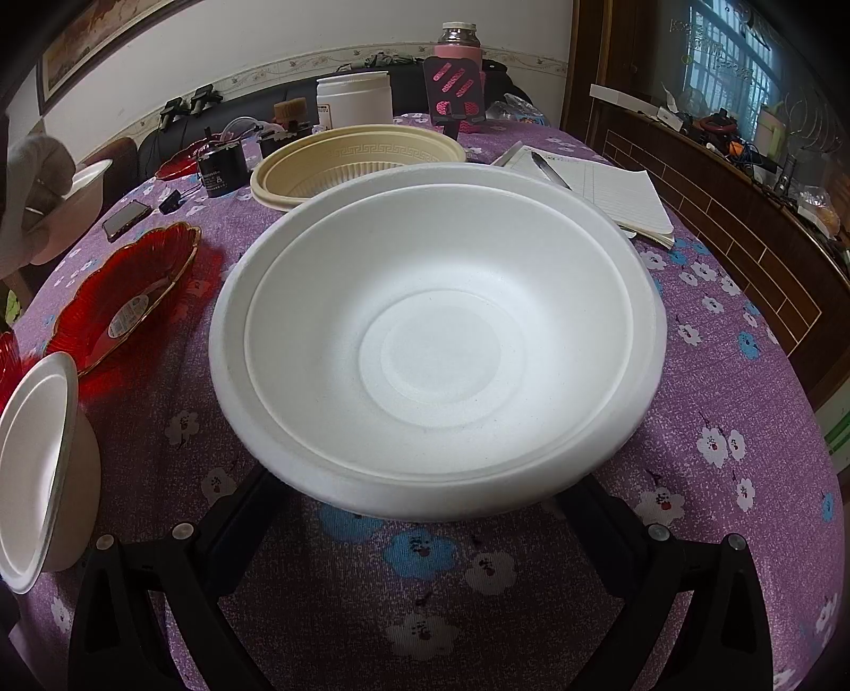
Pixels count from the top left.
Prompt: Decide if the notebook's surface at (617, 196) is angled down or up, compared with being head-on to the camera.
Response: Up

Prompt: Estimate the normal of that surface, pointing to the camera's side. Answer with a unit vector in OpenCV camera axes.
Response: (-0.14, -0.66, -0.74)

